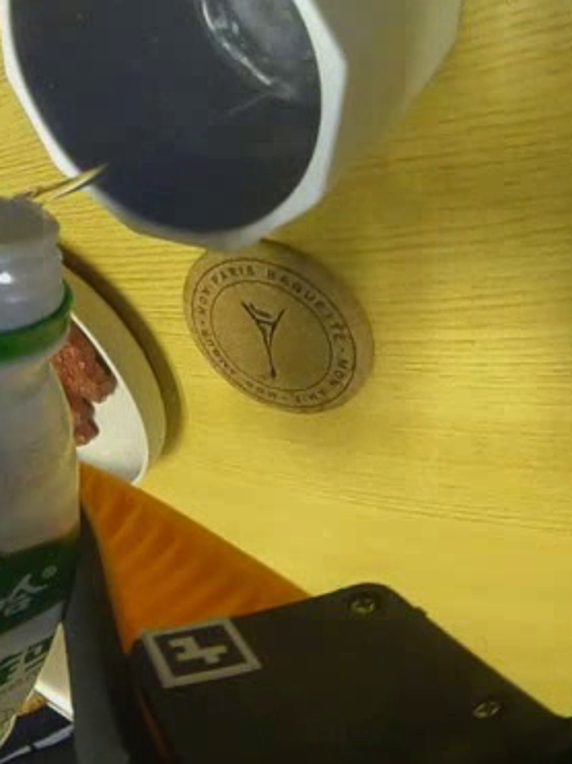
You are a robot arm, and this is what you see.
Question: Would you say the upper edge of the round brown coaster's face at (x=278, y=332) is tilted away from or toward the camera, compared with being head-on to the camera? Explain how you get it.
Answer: Normal (right, down, forward): x=-0.54, y=0.62, z=-0.57
Result: toward

